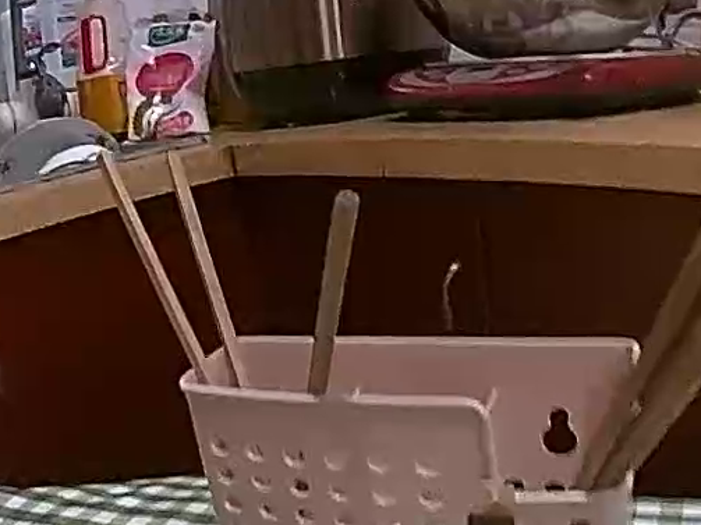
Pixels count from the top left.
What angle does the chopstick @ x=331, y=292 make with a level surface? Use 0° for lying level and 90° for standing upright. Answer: 61°.
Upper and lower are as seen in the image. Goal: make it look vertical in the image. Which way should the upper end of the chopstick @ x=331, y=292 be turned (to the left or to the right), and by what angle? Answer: Turn it to the left by 9°.
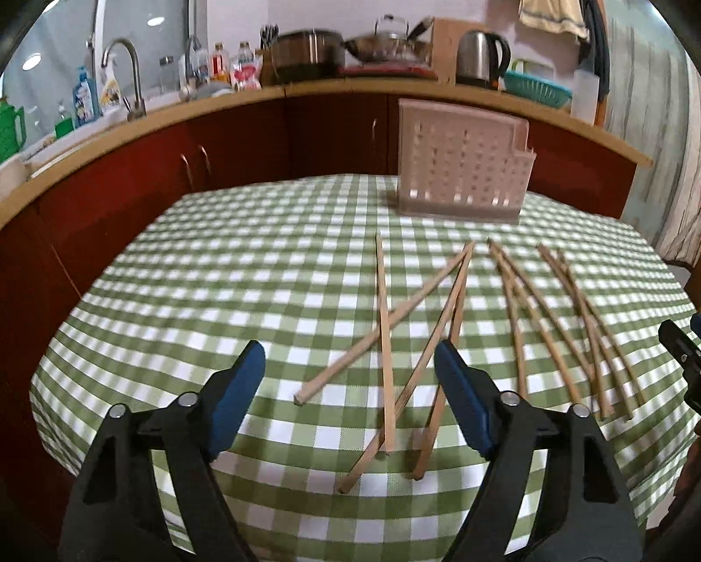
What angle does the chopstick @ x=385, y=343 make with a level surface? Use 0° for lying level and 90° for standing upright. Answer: 2°.
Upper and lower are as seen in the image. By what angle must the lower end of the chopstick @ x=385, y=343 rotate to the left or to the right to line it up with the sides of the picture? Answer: Turn it to the left by 3°.
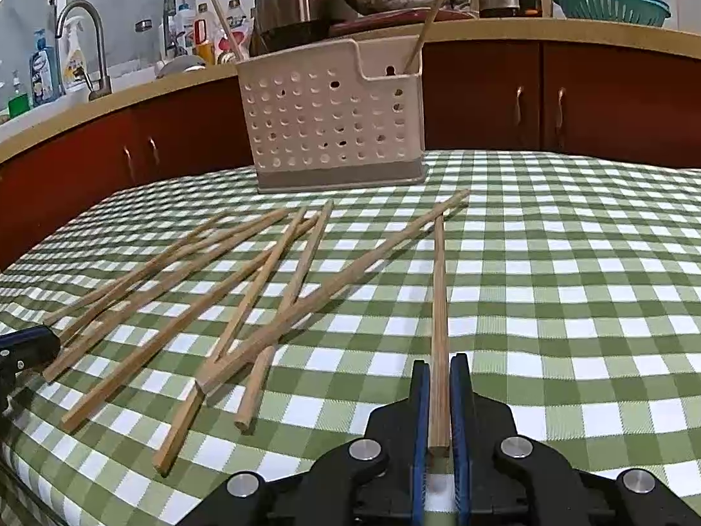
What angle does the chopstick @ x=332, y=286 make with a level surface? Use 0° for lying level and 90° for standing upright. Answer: 1°.
